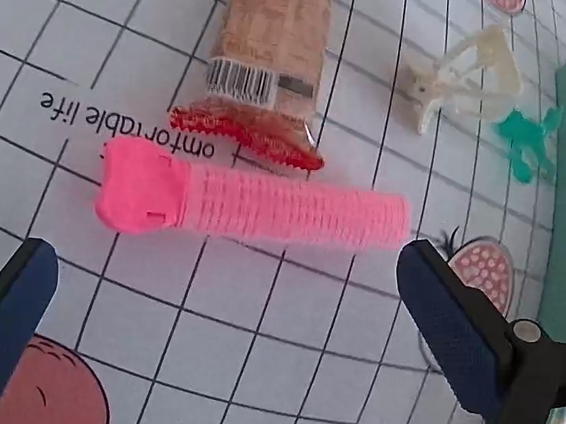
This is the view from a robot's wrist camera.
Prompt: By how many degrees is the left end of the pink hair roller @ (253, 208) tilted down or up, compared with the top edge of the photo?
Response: up by 8 degrees

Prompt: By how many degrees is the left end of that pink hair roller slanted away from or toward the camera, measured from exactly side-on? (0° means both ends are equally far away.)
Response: toward the camera by 22 degrees

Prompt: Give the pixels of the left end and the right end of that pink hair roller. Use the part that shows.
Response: (97, 182) and (410, 227)

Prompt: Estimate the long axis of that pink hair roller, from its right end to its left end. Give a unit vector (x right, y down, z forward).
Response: x=-0.91, y=-0.13, z=-0.39

